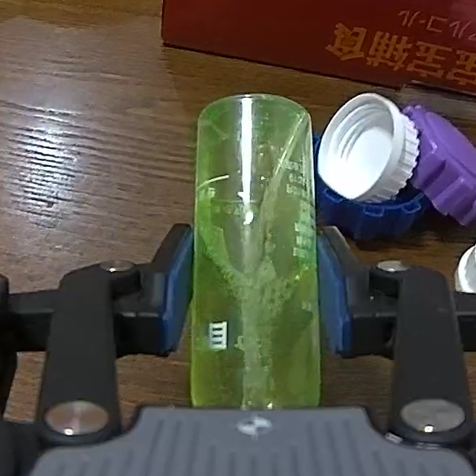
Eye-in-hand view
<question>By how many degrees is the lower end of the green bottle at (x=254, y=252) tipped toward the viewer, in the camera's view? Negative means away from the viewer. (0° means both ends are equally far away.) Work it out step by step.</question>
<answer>Ends: lower (x=262, y=410); upper (x=247, y=94)
Axis, upper to lower (right, down, forward): [0.03, 0.91, -0.41]
Result: 25</answer>
